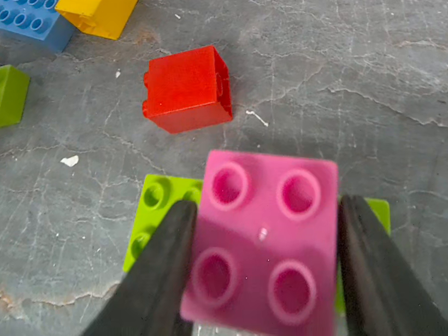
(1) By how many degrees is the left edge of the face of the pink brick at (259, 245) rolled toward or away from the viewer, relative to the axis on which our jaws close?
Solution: 11 degrees away from the viewer
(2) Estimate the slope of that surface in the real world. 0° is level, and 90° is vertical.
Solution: 5 degrees
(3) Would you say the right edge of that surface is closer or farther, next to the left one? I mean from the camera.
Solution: closer
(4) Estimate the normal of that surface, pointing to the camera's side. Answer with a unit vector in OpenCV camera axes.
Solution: [-0.30, -0.09, -0.95]
